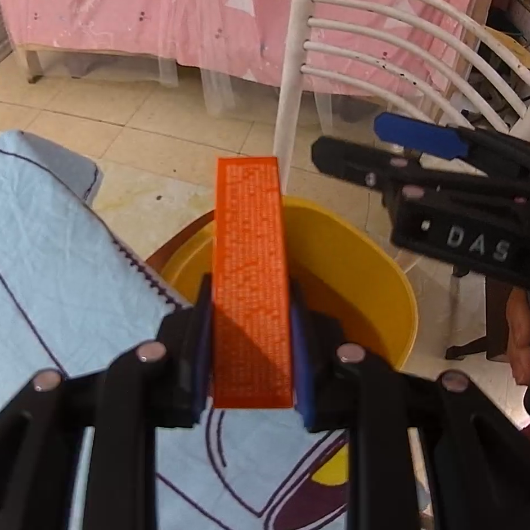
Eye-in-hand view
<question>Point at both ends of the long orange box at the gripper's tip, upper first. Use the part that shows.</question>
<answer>(247, 156) and (251, 409)</answer>
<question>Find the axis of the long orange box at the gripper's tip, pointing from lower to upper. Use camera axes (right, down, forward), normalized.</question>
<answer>(-0.03, -0.94, 0.34)</answer>
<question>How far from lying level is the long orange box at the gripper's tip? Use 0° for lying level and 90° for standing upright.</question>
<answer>5°.</answer>
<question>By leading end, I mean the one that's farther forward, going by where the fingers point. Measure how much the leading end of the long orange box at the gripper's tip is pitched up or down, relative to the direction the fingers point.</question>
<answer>Up by 45°.</answer>
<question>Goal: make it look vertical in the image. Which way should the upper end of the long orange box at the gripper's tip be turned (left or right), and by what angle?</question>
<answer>Turn it right by 1°.</answer>
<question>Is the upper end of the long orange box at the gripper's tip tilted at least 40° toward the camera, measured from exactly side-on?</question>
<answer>No.</answer>
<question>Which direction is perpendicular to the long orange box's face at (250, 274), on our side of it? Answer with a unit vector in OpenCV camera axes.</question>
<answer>(0.05, -0.35, -0.94)</answer>
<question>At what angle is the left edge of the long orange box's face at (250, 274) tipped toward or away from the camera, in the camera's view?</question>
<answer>0°.</answer>
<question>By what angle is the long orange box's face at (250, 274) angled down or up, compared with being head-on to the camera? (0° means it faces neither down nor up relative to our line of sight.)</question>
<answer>Up by 19°.</answer>
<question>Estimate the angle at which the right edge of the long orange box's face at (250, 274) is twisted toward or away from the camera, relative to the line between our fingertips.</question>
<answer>0°.</answer>
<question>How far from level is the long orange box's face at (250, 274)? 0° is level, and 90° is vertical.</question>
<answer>5°.</answer>
